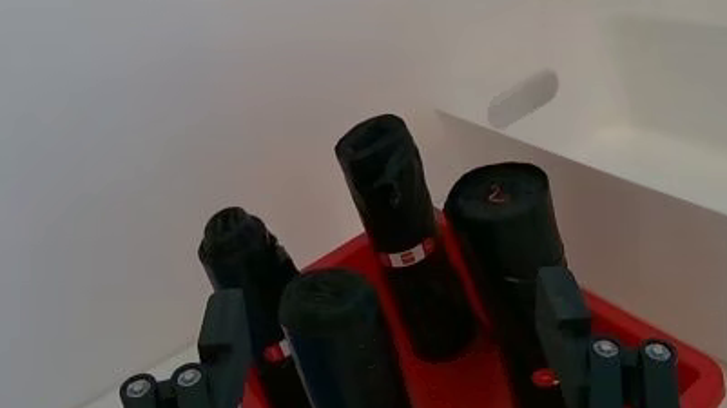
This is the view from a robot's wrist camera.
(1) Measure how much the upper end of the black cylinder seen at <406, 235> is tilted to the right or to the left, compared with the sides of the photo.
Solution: 22 deg left.
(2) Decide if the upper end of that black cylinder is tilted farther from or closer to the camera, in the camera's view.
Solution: Closer.
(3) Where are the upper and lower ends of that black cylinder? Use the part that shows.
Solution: <361, 122> and <454, 355>
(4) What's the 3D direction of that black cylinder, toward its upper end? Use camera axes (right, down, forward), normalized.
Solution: [-0.33, -0.78, -0.52]
